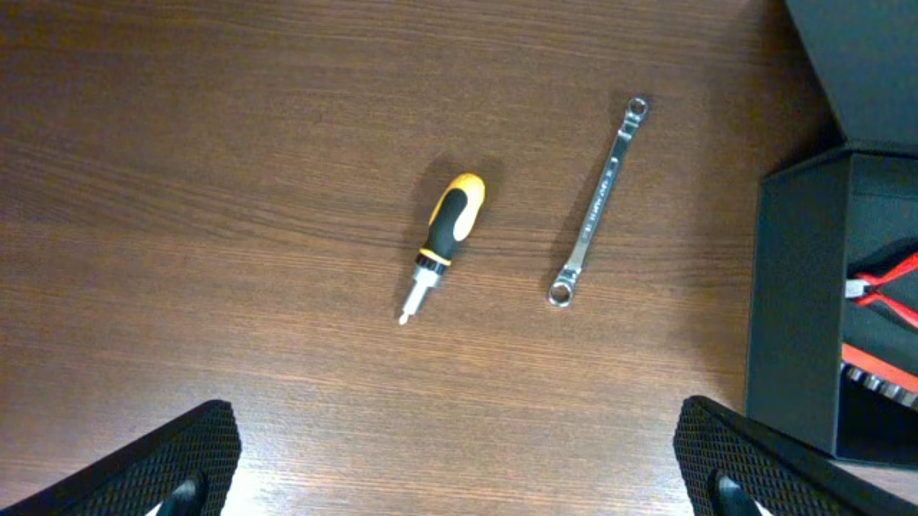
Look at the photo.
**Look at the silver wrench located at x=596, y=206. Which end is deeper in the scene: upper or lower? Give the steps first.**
Ends: upper x=639, y=97; lower x=557, y=306
Axis, lower to upper (right, down, forward): [0.38, -0.92, 0.08]
Result: upper

